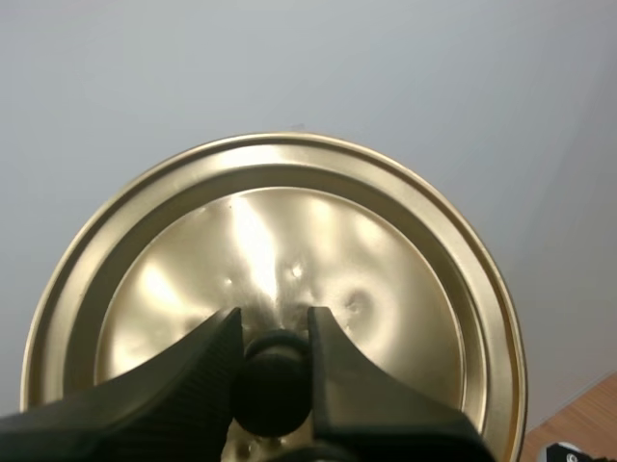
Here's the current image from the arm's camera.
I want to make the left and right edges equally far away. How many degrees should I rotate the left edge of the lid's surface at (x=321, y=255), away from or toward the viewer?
Turn it 2 deg toward the viewer
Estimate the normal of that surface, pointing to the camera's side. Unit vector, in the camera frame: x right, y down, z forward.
x=-0.07, y=-0.04, z=-1.00
